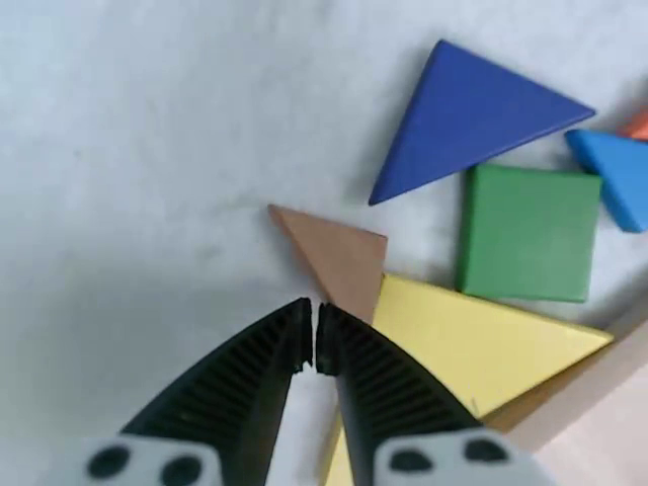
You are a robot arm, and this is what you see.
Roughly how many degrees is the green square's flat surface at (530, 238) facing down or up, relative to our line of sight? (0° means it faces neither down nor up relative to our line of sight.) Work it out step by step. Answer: Normal (right, down, forward): (0.01, 0.11, -0.99)
Result: Down by 6°.
